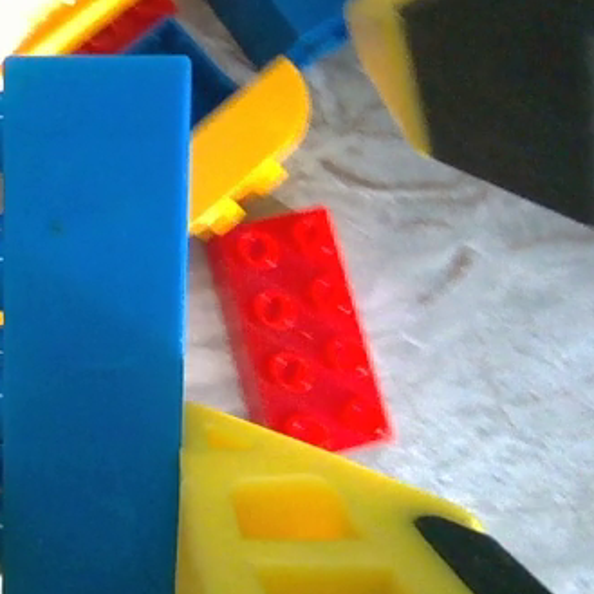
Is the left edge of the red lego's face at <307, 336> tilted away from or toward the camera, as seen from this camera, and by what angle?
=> toward the camera by 23 deg
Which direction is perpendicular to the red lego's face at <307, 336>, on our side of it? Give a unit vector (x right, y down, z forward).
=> [0.39, -0.02, -0.92]
